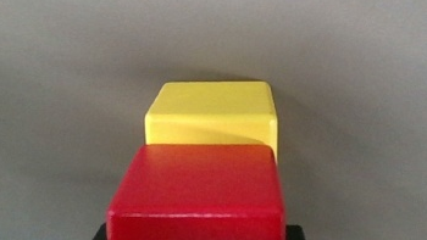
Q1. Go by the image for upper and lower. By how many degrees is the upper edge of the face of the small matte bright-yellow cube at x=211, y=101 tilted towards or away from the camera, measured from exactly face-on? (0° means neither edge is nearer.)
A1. 69° away.

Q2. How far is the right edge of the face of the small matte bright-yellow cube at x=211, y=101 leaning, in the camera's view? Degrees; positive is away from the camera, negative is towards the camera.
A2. -4

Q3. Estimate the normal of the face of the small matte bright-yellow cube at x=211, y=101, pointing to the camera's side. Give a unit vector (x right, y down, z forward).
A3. x=-0.03, y=-0.92, z=-0.39

